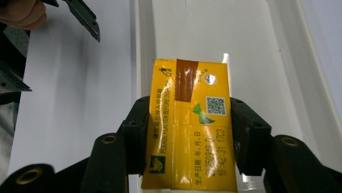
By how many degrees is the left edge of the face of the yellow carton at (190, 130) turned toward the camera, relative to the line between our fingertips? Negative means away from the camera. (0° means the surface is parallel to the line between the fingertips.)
1
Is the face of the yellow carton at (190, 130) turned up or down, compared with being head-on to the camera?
Up
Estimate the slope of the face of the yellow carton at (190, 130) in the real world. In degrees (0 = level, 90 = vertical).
6 degrees
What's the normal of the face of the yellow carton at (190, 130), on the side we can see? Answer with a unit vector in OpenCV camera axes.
(0.02, -0.36, -0.93)
